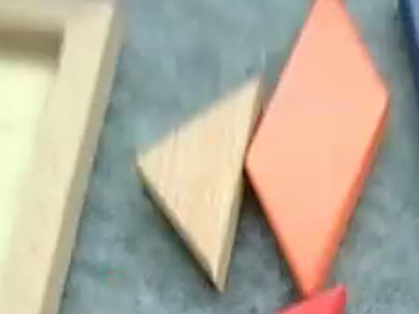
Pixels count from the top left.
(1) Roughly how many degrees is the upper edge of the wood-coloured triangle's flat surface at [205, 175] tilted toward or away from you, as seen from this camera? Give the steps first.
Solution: Normal (right, down, forward): x=-0.15, y=-0.47, z=-0.87
Result: away from me by 27°
